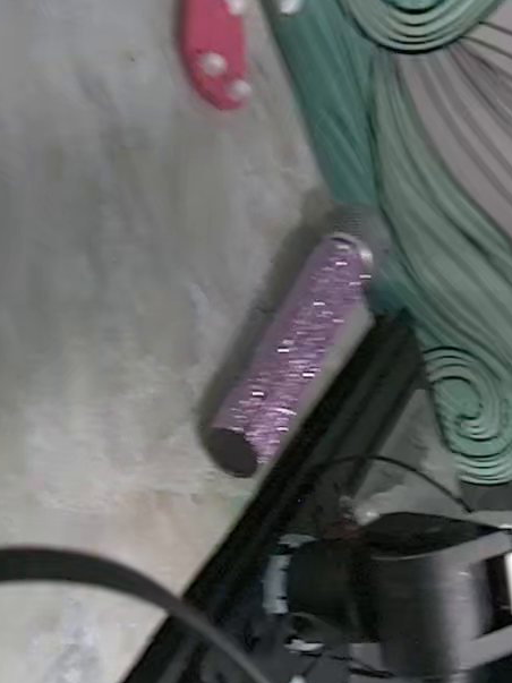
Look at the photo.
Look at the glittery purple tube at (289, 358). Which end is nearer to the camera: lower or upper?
Lower.
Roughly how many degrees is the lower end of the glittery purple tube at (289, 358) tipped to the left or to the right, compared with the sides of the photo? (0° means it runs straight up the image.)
Left by 29°.
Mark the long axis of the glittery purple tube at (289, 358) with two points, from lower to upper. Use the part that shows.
(227, 471) and (356, 238)
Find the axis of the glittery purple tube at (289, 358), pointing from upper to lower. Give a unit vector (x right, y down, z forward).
x=-0.40, y=0.60, z=-0.69
